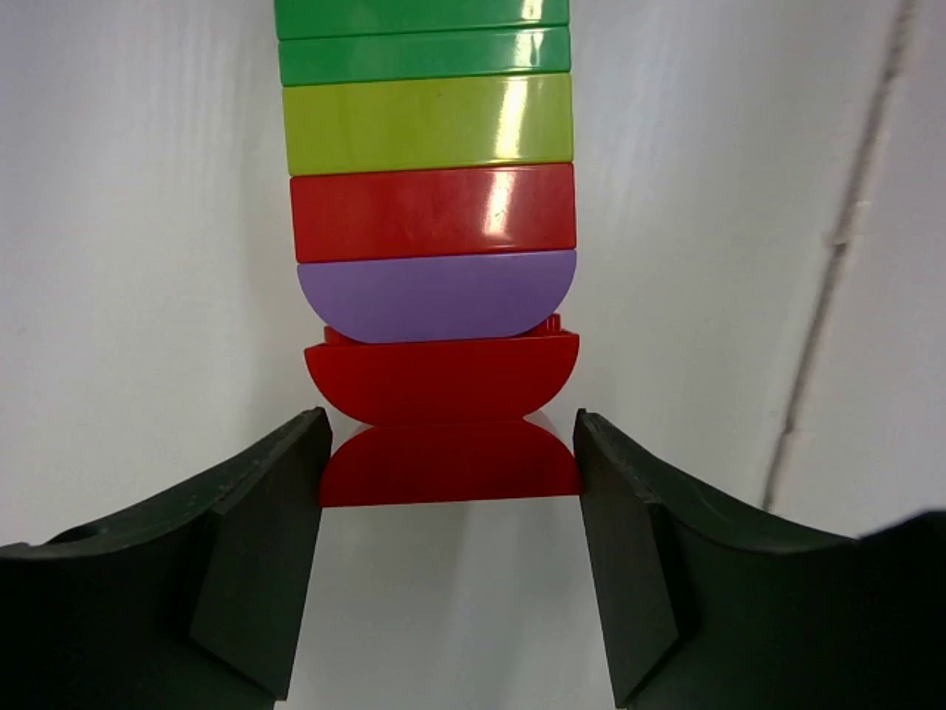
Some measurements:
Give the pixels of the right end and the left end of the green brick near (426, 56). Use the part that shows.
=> (570, 48) and (279, 66)
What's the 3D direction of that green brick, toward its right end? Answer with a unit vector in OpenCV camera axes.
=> x=1.00, y=-0.06, z=-0.01
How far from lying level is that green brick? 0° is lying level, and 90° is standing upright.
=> 7°
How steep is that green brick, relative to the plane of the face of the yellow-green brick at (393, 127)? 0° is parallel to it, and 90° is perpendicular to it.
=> 1°
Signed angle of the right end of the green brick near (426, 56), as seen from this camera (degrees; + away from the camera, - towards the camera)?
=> -3
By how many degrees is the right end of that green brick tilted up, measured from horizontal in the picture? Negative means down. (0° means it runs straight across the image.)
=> 3
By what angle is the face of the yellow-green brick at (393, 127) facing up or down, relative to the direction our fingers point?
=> 41° up
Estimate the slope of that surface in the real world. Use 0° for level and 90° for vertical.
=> 8°
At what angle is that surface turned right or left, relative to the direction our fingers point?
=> 1° left
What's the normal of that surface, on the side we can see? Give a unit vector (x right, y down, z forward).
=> x=-0.02, y=0.15, z=-0.99
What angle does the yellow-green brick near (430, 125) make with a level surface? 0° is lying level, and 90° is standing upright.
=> 7°
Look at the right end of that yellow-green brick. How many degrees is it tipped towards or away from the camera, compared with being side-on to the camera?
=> 3° towards
